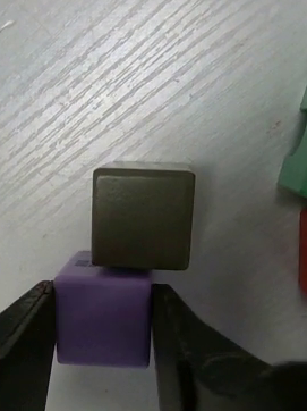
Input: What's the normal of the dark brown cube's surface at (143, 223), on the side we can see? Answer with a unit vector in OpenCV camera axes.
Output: (-0.04, 0.14, -0.99)
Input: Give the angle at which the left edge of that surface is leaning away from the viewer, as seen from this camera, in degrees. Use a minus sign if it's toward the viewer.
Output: 4
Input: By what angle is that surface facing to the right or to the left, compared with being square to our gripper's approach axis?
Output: To the left by 8 degrees
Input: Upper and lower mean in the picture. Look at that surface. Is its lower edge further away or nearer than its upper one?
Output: Further away
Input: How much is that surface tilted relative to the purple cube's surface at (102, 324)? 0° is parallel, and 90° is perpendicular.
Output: 3 degrees
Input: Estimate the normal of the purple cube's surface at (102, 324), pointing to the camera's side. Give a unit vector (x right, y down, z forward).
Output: (-0.01, 0.17, -0.99)
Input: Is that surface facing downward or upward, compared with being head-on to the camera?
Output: Downward
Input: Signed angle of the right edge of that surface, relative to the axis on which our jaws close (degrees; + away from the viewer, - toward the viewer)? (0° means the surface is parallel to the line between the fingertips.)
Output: -4
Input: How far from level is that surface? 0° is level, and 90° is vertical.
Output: 2 degrees
